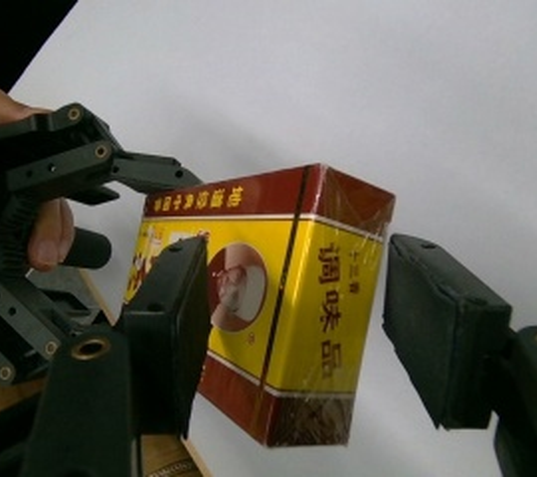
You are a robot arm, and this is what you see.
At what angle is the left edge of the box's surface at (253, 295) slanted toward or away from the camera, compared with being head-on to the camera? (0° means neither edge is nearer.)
away by 52 deg
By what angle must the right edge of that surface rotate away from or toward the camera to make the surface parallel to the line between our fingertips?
turn it away from the camera by 51 deg
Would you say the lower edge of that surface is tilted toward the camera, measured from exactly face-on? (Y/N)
Y
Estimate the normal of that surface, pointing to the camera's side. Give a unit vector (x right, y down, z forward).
(-0.76, -0.21, -0.61)
